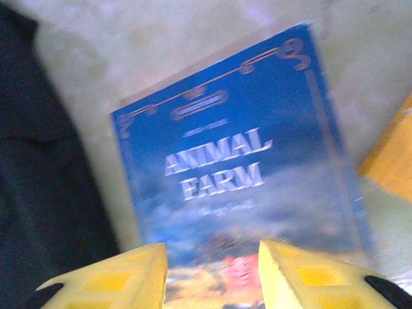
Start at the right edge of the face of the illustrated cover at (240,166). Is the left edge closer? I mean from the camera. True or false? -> false
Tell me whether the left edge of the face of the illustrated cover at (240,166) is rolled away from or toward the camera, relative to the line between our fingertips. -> away
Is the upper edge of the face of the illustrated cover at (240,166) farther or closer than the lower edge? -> closer
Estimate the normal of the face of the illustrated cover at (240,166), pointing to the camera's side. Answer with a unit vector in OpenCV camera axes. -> [-0.43, 0.10, -0.90]
